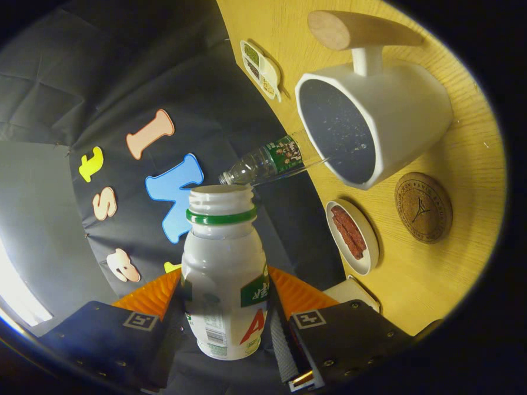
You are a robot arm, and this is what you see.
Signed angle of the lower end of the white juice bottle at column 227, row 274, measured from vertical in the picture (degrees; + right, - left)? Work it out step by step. Ends: lower column 234, row 359; upper column 221, row 185
Result: 4
